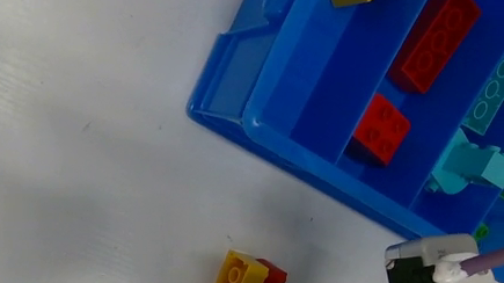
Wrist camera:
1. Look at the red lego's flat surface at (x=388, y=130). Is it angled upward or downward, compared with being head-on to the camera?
down
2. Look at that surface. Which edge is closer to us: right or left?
left
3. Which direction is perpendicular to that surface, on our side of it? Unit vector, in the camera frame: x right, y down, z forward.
[0.56, 0.15, -0.82]
